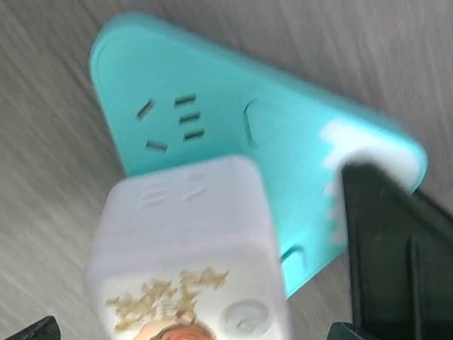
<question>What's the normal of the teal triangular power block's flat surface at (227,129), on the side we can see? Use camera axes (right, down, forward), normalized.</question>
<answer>(0.17, 0.32, -0.93)</answer>
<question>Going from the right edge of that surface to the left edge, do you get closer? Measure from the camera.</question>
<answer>yes</answer>
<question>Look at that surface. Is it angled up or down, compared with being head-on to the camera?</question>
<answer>down</answer>
